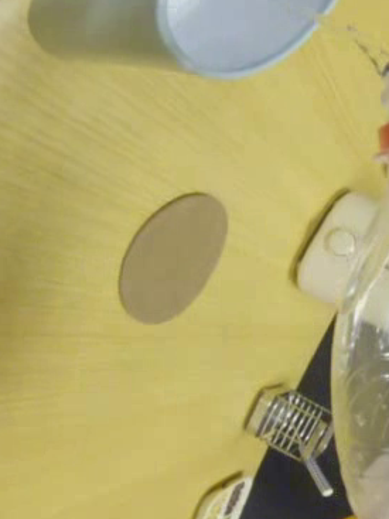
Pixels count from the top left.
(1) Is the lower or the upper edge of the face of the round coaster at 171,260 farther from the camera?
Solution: the lower edge
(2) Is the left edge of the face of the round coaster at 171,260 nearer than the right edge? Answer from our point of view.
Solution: yes
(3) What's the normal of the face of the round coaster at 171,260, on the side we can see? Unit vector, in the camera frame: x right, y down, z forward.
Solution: x=0.70, y=0.35, z=-0.62
